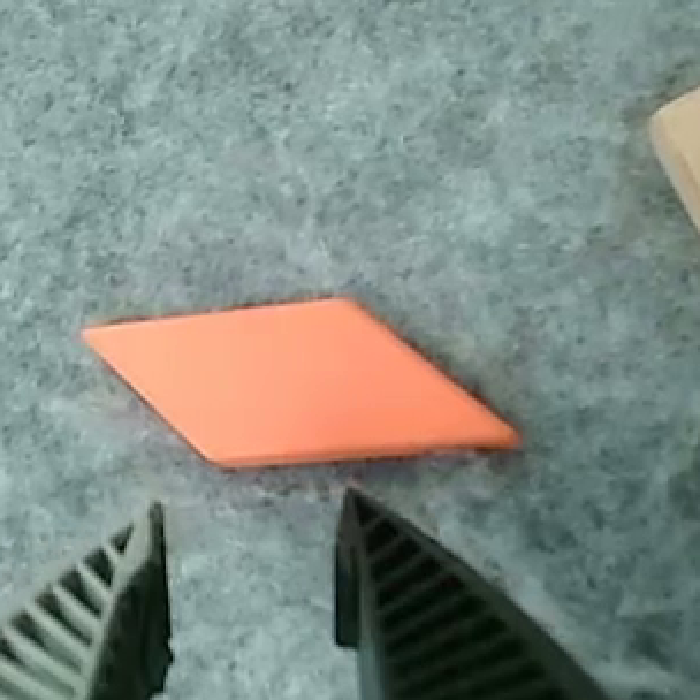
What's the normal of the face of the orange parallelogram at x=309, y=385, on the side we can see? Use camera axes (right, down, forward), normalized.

x=-0.23, y=-0.22, z=-0.95

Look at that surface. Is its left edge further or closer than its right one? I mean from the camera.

further

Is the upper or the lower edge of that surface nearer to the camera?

the lower edge

